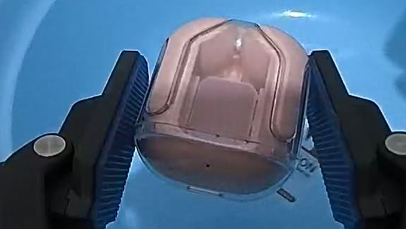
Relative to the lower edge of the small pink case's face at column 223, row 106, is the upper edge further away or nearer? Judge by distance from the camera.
further away
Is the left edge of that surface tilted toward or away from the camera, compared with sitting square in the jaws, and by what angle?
4 deg toward the camera
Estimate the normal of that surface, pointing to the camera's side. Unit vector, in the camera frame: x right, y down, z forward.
(0.03, -0.38, -0.93)
